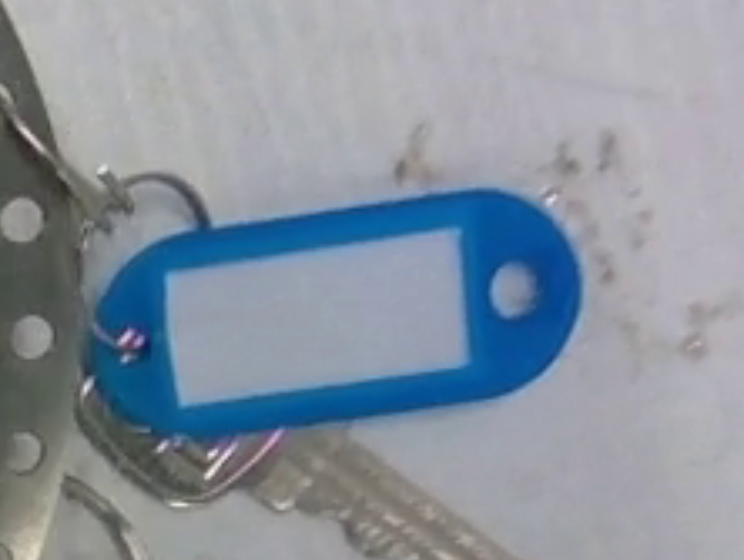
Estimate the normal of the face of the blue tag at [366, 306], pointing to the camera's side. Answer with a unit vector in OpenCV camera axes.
(0.42, -0.03, -0.91)
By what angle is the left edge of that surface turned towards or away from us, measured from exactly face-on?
25 degrees towards us
